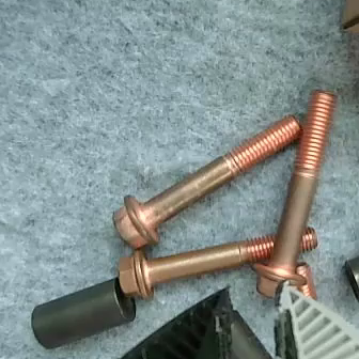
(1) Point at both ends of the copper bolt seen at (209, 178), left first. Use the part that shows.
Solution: (118, 233) and (299, 123)
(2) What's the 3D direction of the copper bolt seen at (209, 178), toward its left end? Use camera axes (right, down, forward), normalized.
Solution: x=-0.85, y=0.52, z=0.08
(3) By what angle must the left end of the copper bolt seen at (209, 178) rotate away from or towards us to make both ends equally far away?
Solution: turn it 1 degree towards us
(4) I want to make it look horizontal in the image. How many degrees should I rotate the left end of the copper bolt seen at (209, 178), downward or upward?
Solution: turn it 31 degrees up
